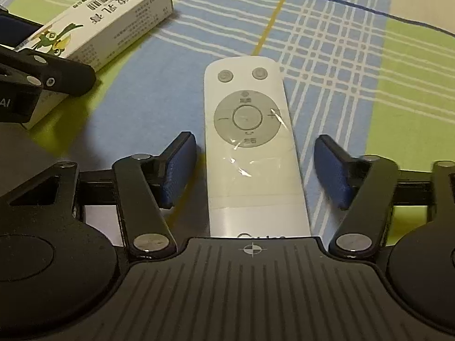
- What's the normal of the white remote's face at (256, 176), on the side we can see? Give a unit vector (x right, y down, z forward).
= [-0.06, -0.36, -0.93]
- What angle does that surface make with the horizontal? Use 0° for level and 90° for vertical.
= 1 degree
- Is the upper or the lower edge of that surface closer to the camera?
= the lower edge
